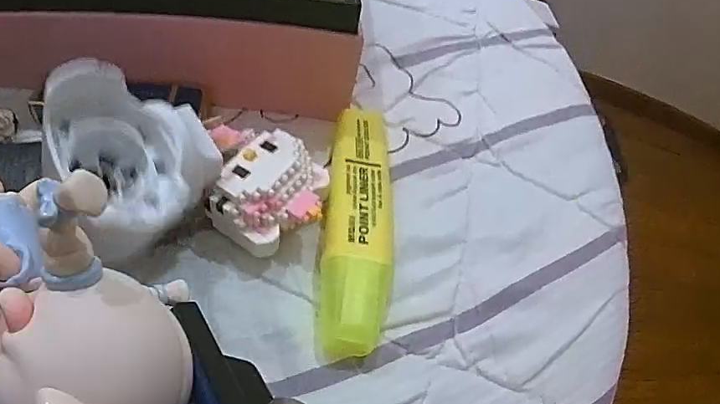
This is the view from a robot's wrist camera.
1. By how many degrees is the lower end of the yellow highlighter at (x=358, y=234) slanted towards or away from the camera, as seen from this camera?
36° towards.
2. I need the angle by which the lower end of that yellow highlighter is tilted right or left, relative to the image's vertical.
3° left.
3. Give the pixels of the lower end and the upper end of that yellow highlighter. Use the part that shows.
(x=346, y=360) and (x=358, y=108)
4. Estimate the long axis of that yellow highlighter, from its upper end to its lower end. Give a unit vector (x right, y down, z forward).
x=-0.02, y=0.80, z=-0.60
